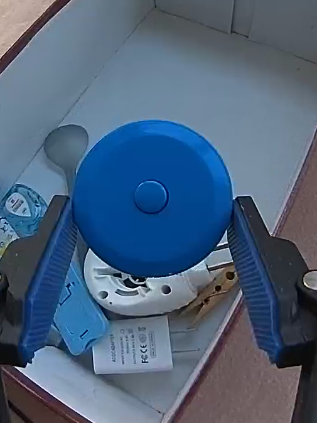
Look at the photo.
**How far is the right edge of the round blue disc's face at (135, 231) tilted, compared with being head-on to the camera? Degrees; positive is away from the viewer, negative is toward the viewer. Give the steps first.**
Normal (right, down, forward): [-0.01, -0.02, -1.00]
Result: -4

